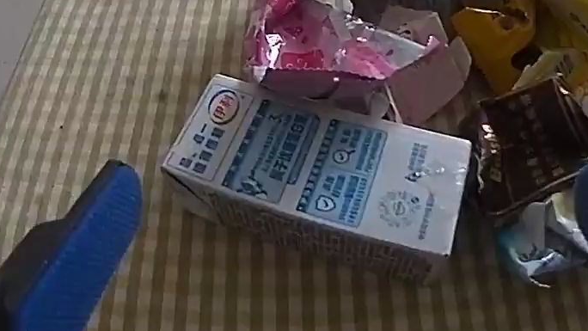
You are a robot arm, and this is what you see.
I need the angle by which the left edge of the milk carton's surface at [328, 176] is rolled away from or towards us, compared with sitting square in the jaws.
Towards by 2°
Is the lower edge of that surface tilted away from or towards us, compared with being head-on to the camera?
Towards
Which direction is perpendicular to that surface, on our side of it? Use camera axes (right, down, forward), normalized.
x=-0.05, y=-0.48, z=-0.88
